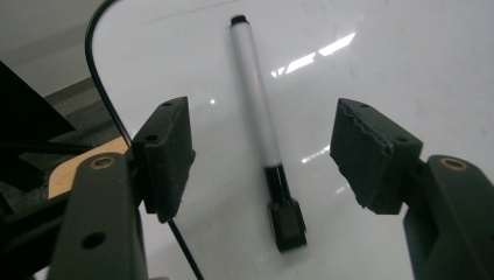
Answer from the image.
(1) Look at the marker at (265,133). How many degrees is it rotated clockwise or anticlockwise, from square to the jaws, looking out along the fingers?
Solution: anticlockwise by 15°
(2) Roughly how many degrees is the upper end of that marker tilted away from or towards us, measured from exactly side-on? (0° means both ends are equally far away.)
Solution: towards by 3°
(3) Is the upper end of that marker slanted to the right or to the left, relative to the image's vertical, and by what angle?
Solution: left by 14°
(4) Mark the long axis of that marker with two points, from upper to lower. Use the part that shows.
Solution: (235,16) and (293,249)
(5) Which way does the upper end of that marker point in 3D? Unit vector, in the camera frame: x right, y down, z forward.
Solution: x=-0.25, y=-0.97, z=-0.05
